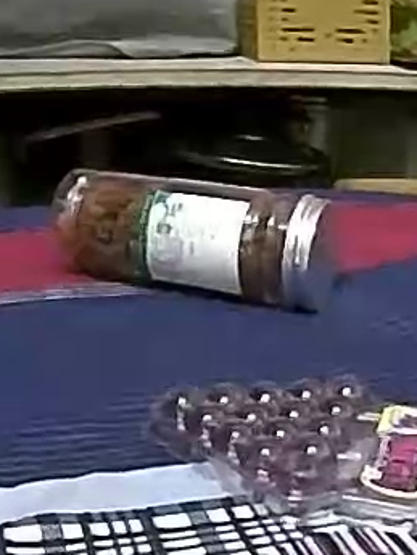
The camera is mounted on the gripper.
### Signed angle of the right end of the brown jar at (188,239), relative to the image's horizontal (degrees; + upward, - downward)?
-7

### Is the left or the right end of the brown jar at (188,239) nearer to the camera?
The right end.

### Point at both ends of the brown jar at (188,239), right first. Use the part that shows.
(326,257) and (50,224)

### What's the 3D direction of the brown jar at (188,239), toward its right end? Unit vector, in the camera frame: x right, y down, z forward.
x=0.90, y=0.12, z=-0.41

